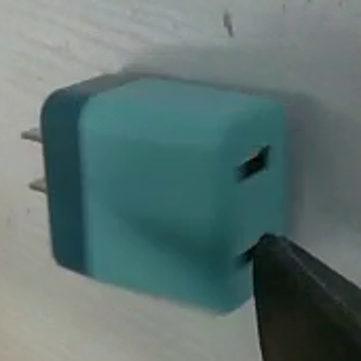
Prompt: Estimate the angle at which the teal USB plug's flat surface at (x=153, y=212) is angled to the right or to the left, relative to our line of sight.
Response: 30 degrees left

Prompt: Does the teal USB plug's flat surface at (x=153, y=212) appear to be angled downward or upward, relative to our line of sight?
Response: Down

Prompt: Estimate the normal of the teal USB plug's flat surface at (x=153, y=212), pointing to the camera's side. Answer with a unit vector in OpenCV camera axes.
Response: (-0.45, 0.29, -0.85)

